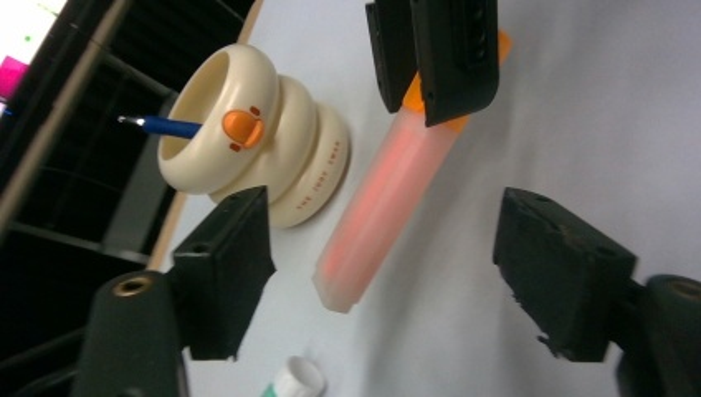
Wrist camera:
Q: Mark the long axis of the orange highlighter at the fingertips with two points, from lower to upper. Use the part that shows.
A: <323, 305> and <447, 90>
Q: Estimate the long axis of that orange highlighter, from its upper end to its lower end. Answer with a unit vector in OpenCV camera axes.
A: [-0.48, 0.86, 0.19]
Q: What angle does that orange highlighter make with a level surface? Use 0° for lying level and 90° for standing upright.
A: 9 degrees
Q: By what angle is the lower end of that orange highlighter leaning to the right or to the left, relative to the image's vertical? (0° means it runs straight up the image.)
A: 30 degrees left
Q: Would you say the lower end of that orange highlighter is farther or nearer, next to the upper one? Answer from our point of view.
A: farther
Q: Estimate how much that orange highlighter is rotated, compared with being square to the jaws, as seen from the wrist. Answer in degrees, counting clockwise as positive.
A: 29
